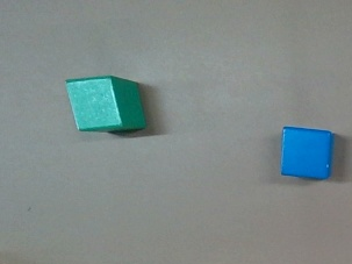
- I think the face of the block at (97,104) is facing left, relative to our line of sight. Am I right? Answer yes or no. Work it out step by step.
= Normal (right, down, forward): (-0.42, 0.03, -0.91)
Result: Yes
